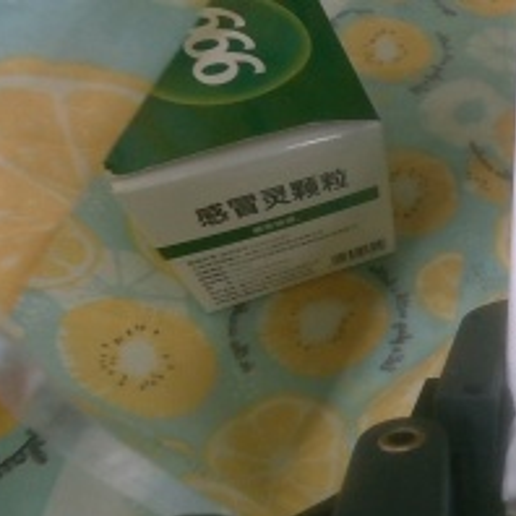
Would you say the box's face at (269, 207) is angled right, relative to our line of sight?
yes
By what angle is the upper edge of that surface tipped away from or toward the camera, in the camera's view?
toward by 48 deg
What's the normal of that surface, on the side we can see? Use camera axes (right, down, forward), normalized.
[0.24, 0.76, -0.60]
